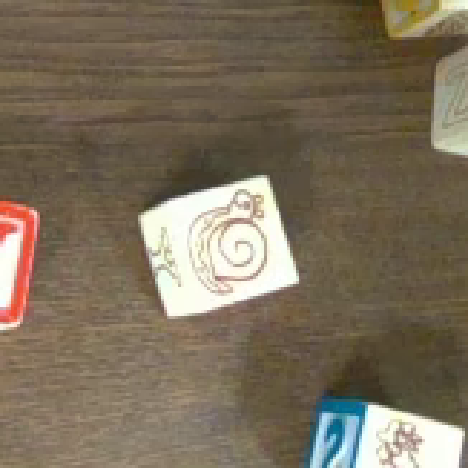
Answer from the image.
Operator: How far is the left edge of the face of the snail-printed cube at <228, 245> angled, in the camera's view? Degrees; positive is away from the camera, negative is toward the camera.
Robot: -19
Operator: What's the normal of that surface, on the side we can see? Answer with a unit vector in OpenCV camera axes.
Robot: x=0.34, y=-0.12, z=-0.93
